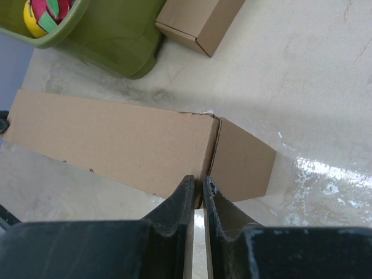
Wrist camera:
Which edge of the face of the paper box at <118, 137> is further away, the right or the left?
The left edge.

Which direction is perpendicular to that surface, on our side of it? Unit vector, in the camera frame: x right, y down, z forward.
(-0.51, -0.21, -0.84)

